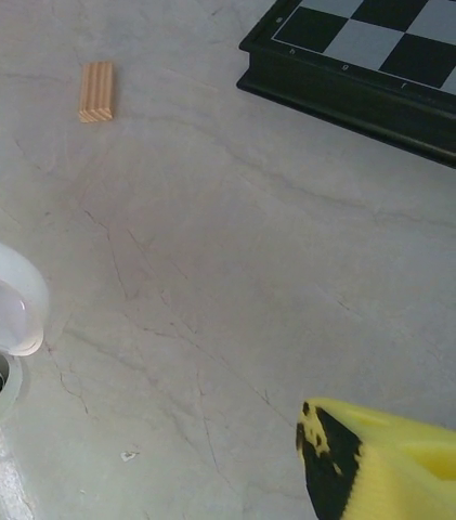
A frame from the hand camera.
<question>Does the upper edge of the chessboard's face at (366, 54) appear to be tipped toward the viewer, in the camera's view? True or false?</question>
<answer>False.</answer>
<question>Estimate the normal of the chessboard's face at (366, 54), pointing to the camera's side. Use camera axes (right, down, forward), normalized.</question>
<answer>(0.03, -0.41, -0.91)</answer>
